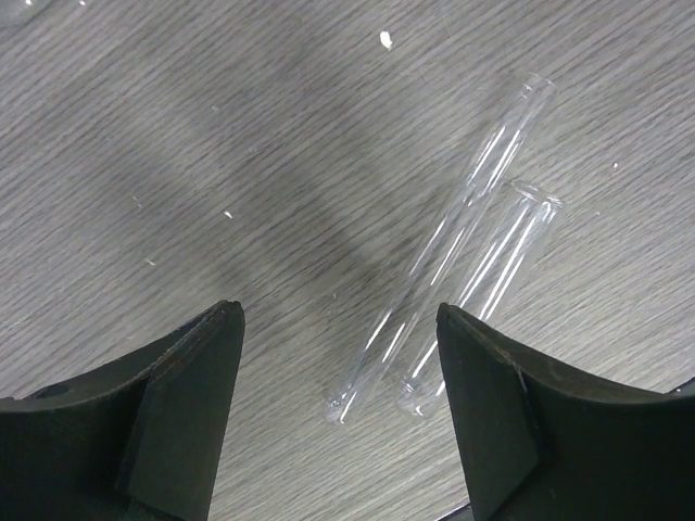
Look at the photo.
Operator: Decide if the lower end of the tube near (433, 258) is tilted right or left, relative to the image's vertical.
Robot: left
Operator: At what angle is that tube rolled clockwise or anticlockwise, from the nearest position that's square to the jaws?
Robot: 33° clockwise
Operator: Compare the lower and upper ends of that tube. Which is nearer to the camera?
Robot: upper
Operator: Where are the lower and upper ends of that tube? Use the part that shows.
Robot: (333, 424) and (542, 77)
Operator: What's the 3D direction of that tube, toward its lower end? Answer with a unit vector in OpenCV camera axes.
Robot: (-0.47, 0.85, 0.22)
